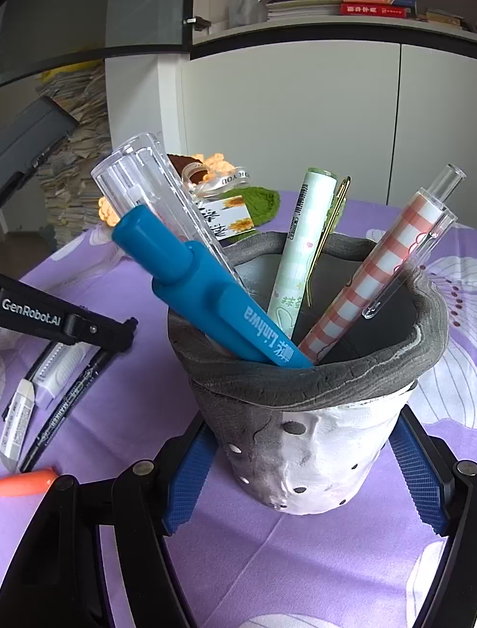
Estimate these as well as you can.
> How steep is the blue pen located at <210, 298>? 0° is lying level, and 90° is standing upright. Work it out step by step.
Ends: left <121, 218>; right <303, 377>
Axis, right to left (right, down, forward): x=-0.58, y=-0.51, z=-0.63
Up: x=-0.13, y=-0.76, z=-0.63
Result: 60°
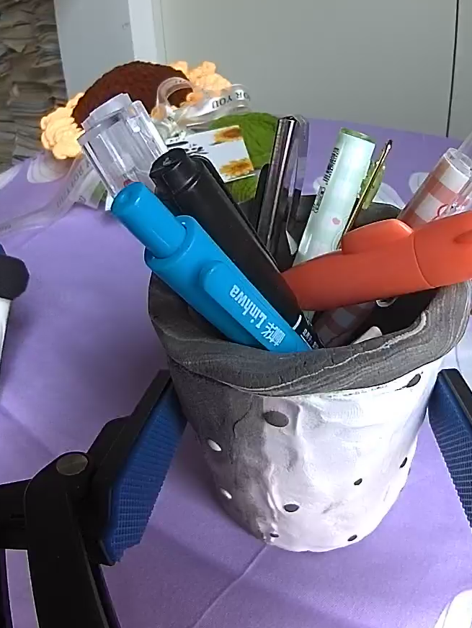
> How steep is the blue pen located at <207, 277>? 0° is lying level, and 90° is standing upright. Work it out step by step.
Ends: right <297, 362>; left <121, 189>
Axis, left to right (right, down, forward): x=0.58, y=0.55, z=0.60
Up: x=-0.12, y=-0.73, z=-0.67
Result: 61°
